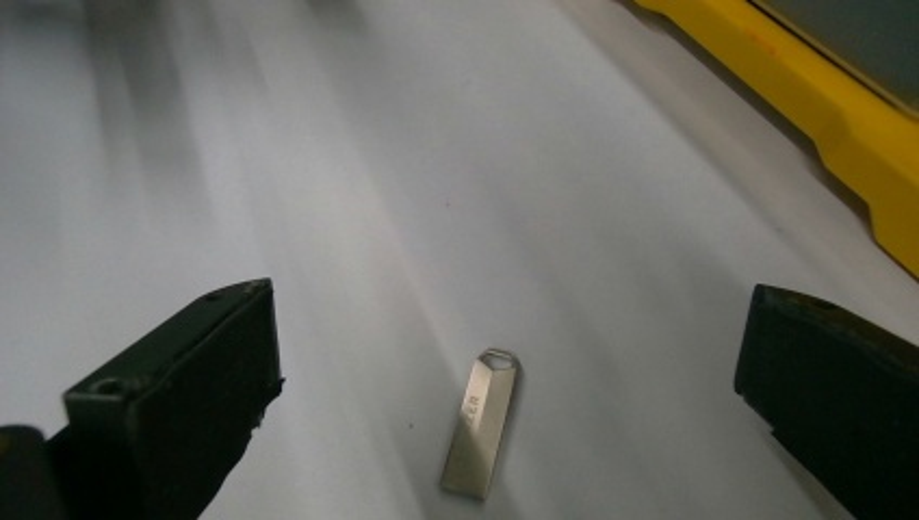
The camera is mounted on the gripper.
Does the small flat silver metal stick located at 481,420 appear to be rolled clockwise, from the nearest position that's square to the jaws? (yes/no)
yes

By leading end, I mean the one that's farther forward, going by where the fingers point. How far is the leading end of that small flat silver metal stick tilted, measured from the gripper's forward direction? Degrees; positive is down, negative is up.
-43

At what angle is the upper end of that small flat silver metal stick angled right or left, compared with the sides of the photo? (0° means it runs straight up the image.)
16 deg right

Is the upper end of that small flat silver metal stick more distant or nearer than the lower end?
more distant

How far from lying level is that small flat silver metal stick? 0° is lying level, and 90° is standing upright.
3 deg

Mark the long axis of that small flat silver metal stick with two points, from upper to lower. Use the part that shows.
501,351 and 460,495

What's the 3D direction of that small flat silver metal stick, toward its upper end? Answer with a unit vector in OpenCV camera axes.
x=0.30, y=-0.83, z=0.47

